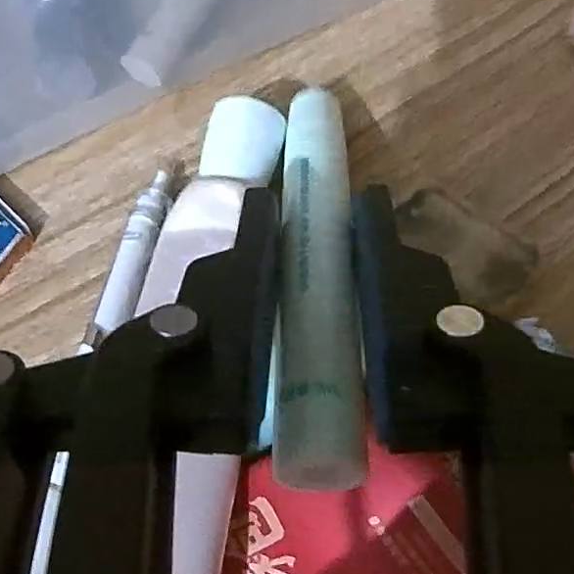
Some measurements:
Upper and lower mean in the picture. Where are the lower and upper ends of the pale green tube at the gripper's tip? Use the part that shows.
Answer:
(323,490) and (314,89)
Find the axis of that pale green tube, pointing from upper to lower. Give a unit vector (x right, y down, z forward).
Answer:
(-0.02, 0.78, -0.63)
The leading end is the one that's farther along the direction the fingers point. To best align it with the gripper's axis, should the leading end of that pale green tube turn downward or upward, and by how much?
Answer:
Turn it 14 deg down.
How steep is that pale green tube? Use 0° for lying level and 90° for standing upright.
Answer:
24 deg.
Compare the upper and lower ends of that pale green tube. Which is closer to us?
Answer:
Lower.
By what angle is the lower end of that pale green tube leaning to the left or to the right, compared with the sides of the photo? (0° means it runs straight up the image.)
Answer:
1 deg right.
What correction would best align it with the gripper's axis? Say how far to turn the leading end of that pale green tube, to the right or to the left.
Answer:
Turn it 1 deg right.
